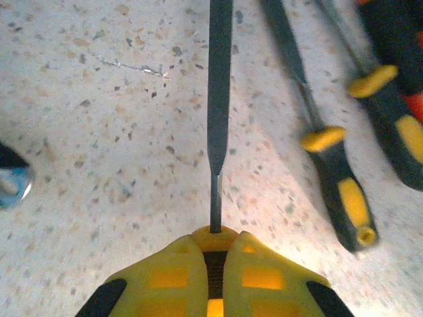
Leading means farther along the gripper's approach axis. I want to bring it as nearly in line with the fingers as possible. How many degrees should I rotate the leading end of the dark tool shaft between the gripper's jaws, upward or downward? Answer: Turn it downward by 72°
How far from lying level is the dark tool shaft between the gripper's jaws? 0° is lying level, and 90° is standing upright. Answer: 4°
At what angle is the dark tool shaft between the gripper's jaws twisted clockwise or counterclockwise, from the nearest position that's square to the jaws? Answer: Clockwise by 2°
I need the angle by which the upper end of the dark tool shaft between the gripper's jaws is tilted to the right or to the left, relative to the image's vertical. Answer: To the right by 2°
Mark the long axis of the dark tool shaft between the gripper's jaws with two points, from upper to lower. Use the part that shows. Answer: (221, 0) and (214, 232)
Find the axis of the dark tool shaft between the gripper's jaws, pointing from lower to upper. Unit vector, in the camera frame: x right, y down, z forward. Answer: [0.02, -0.99, -0.17]
